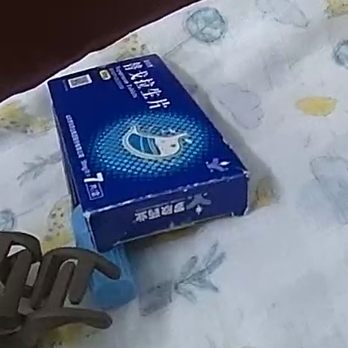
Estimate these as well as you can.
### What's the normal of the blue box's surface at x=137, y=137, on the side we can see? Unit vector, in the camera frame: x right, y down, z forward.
[-0.07, -0.77, -0.64]

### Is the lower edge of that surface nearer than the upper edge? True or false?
True.

